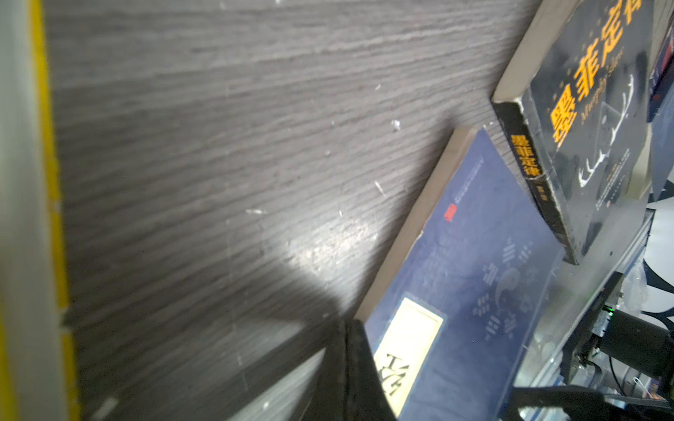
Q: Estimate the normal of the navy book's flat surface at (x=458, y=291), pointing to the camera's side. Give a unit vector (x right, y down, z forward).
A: (0.39, 0.18, -0.90)
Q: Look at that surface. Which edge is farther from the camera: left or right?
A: right
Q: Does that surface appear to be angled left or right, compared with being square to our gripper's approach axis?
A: right
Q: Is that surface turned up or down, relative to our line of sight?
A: down
